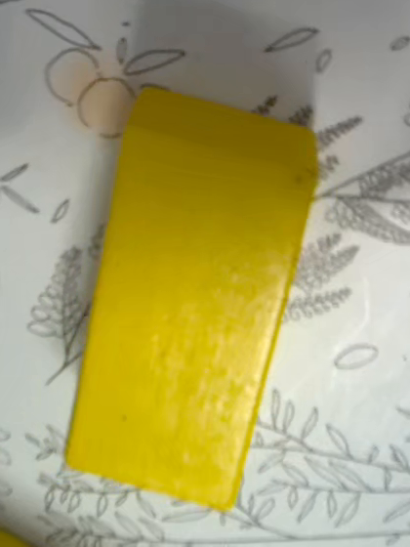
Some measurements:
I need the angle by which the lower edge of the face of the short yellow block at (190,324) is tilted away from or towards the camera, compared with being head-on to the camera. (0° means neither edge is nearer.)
Away by 38 degrees
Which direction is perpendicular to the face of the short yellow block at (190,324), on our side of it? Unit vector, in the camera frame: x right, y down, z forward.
x=-0.09, y=0.57, z=-0.82
